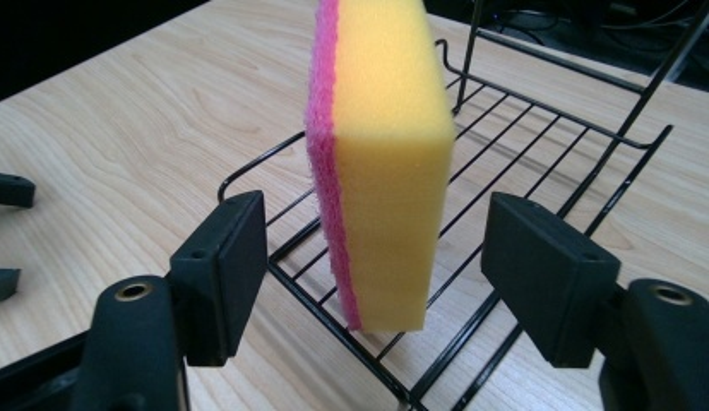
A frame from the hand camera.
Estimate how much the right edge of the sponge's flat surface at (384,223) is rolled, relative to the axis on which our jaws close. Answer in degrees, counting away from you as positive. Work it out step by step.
Normal (right, down, forward): [-0.04, 0.79, -0.61]
Line between the fingertips: [1.00, 0.01, 0.03]
Result: -3
